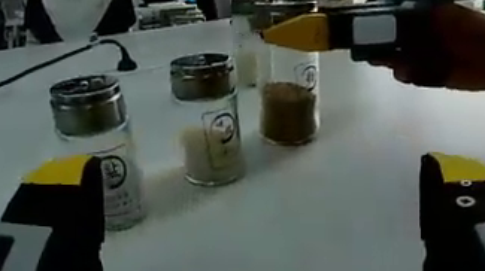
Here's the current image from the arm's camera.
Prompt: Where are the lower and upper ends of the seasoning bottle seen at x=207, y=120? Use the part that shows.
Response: x=218, y=185 and x=198, y=54

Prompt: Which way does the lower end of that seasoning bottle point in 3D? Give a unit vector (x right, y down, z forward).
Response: x=0.12, y=0.91, z=0.39

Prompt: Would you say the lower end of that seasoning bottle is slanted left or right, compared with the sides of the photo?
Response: right

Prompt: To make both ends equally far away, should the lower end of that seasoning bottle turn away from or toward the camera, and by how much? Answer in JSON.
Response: {"turn": "toward", "degrees": 21}

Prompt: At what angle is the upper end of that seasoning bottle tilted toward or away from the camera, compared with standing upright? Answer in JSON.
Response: {"direction": "away", "degrees": 4}

